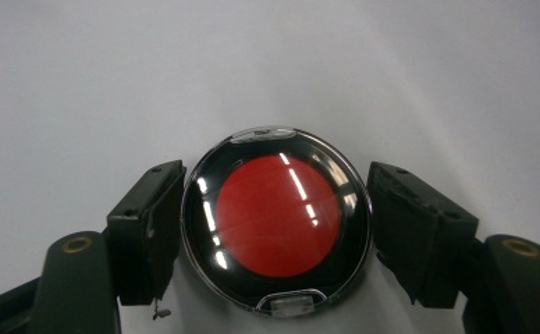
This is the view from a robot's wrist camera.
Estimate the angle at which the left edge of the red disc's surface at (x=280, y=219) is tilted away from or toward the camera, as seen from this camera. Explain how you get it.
Normal (right, down, forward): [0.06, -0.37, -0.93]
Result: 6 degrees toward.

